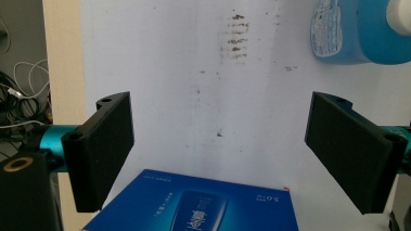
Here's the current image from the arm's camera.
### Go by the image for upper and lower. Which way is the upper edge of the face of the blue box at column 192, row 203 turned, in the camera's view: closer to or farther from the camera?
Farther

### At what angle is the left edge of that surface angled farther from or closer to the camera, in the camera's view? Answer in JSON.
{"direction": "closer", "degrees": 3}

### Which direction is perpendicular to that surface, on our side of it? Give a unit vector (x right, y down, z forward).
(0.04, -0.97, -0.24)

